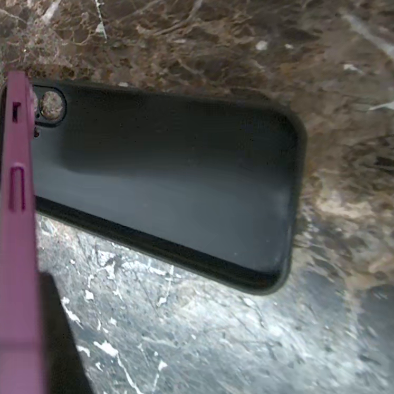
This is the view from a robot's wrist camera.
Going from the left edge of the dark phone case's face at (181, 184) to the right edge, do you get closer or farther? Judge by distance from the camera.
closer
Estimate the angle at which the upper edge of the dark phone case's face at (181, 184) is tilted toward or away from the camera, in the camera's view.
toward the camera by 13 deg
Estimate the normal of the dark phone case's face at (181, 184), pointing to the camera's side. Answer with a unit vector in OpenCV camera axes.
[-0.20, 0.24, -0.95]
